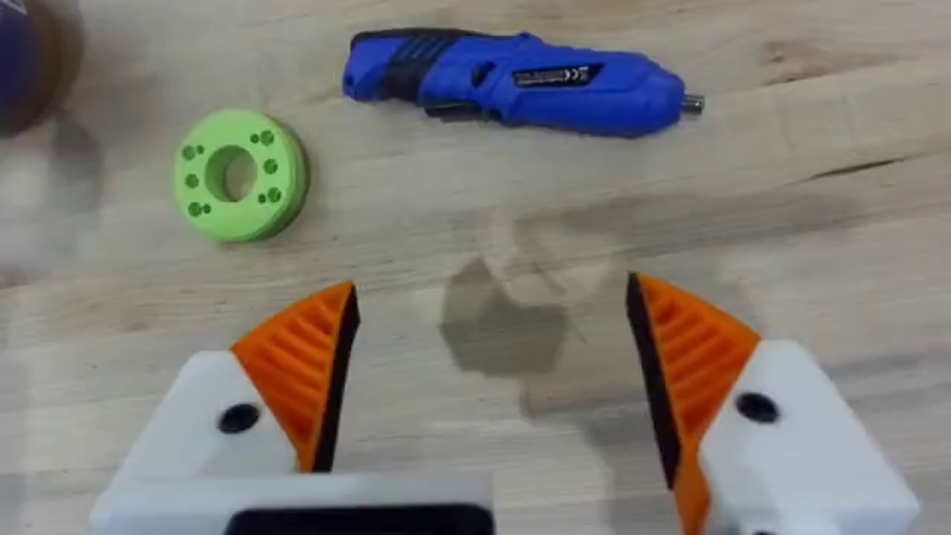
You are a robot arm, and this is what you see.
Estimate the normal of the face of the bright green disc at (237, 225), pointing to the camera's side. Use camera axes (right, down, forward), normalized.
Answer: (-0.17, -0.01, -0.99)
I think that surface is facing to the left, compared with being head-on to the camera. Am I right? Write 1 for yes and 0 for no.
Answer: 1
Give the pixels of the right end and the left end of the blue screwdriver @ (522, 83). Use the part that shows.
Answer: (702, 110) and (344, 55)
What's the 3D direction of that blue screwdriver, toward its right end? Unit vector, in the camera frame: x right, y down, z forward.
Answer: (0.95, 0.22, -0.22)
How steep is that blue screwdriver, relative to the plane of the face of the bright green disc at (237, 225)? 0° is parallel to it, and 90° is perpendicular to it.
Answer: 3 deg
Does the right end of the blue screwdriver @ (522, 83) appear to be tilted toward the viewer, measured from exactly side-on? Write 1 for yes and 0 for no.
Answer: 1
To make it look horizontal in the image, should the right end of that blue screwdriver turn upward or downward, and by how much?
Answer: turn it 9 deg upward
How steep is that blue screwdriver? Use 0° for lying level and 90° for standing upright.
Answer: 4 deg
